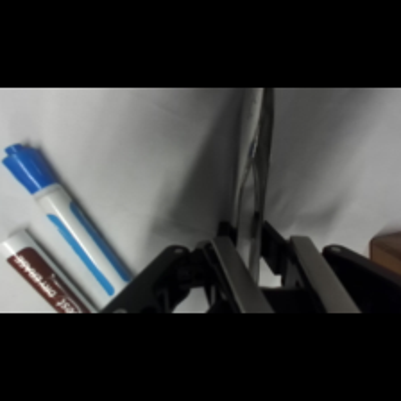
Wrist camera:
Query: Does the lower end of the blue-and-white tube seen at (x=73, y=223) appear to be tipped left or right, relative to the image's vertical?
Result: right
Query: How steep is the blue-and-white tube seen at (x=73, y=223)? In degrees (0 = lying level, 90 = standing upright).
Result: 2°
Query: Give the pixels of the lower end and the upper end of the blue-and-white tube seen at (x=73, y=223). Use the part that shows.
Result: (x=122, y=289) and (x=14, y=145)
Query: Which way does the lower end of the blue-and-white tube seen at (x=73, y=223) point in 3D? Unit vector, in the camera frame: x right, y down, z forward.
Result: x=0.48, y=0.85, z=0.22
